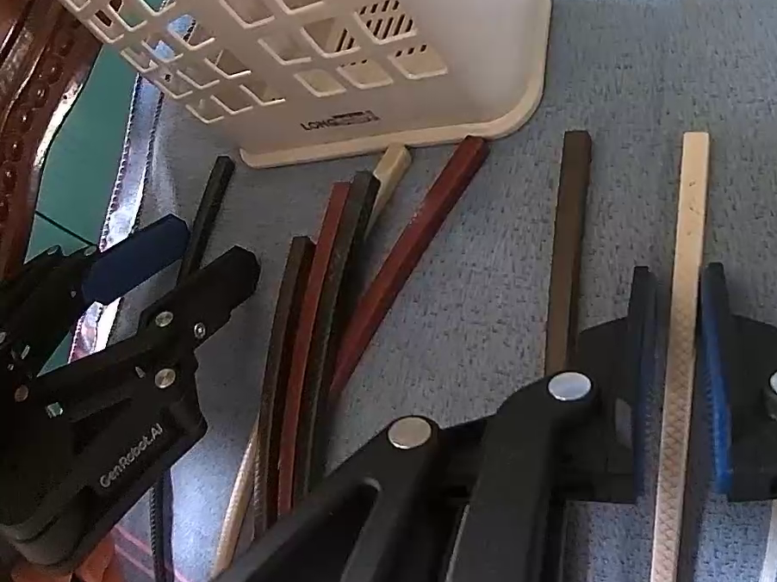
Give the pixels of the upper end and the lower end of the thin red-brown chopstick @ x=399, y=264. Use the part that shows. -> x=481, y=138 and x=326, y=394
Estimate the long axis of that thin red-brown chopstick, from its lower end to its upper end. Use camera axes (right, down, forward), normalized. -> (0.53, -0.83, -0.17)
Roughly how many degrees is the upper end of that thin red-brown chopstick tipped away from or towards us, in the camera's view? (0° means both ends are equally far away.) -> towards by 7 degrees
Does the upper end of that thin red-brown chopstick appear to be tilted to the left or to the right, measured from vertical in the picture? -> right
